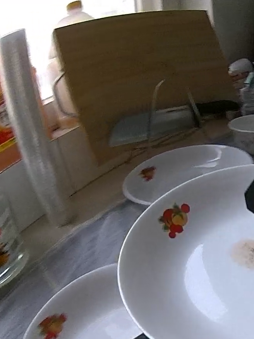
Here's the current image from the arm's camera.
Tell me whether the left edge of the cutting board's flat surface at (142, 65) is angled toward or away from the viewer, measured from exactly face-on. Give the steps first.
Normal (right, down, forward): x=0.41, y=-0.15, z=-0.90
Result: toward
